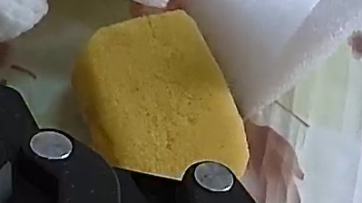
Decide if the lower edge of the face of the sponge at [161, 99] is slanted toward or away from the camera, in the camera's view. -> Toward the camera.
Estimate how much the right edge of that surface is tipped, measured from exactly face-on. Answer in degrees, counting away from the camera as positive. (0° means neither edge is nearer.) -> 24
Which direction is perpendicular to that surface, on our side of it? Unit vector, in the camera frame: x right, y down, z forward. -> [0.41, -0.34, -0.84]
